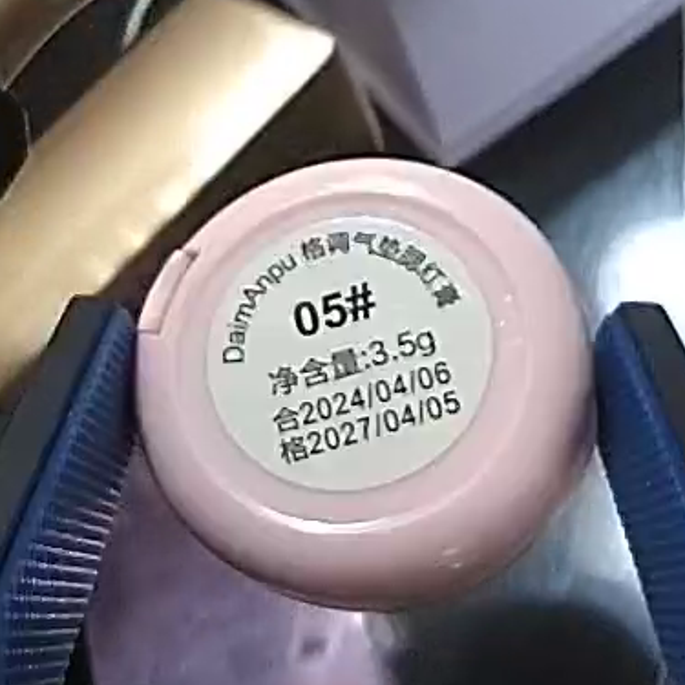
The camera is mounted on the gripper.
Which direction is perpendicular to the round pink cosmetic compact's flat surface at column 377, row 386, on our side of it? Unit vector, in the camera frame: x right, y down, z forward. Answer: x=-0.20, y=-0.29, z=-0.93
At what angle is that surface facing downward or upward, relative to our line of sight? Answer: up by 15°
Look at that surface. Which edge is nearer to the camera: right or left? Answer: right
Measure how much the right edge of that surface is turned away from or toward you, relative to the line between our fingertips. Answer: toward by 11°
